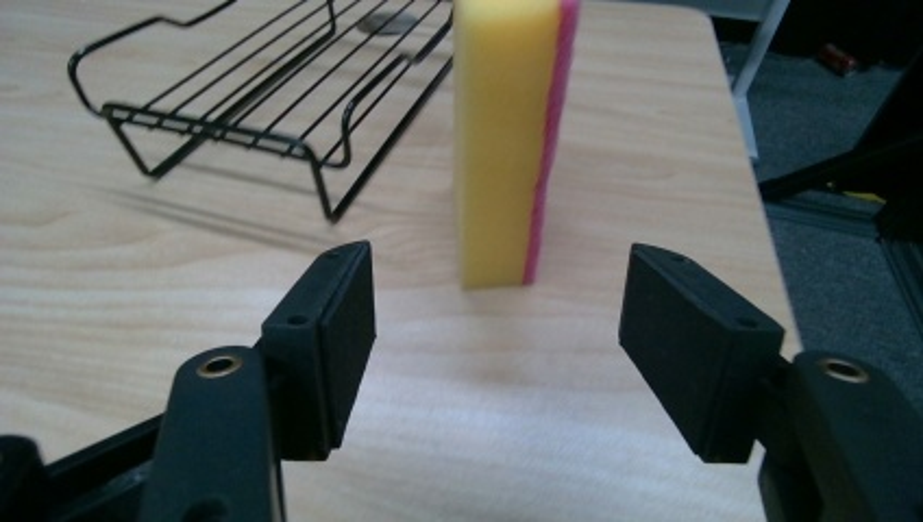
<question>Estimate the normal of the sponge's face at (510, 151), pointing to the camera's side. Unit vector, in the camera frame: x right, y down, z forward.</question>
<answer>x=0.01, y=0.73, z=-0.68</answer>
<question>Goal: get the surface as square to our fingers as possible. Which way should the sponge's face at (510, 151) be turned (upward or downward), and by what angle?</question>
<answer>Turn it 29 degrees up</answer>
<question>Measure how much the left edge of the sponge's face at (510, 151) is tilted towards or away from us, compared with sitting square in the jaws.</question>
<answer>1 degree towards</answer>
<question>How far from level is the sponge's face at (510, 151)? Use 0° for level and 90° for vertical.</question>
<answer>89 degrees</answer>
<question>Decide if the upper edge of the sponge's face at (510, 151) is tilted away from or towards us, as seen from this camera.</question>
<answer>Towards</answer>
